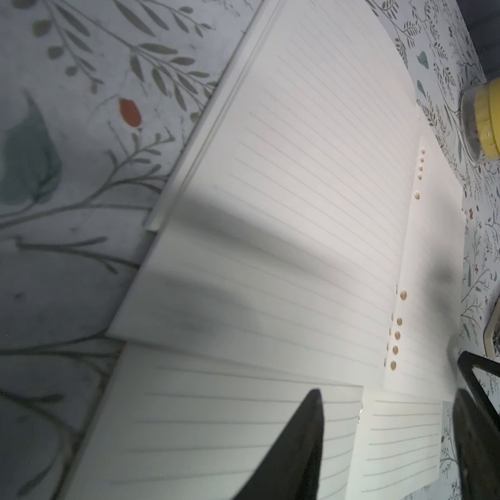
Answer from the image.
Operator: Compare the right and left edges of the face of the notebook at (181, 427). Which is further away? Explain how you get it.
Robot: Normal (right, down, forward): (0.51, -0.05, -0.86)
Result: the right edge
